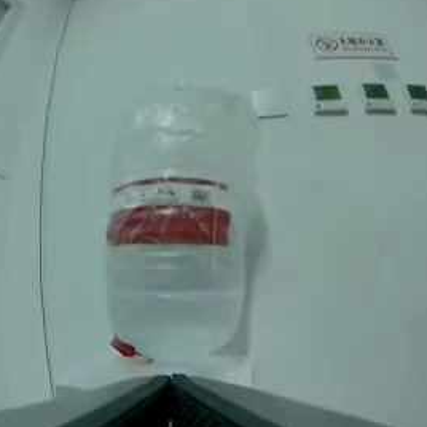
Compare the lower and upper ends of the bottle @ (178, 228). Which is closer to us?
the lower end

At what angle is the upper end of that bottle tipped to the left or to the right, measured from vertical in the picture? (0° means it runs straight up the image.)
to the right by 3°

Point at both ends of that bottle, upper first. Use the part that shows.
(186, 87) and (169, 364)

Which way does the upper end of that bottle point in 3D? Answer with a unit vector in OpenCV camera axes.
(0.04, -0.97, 0.24)

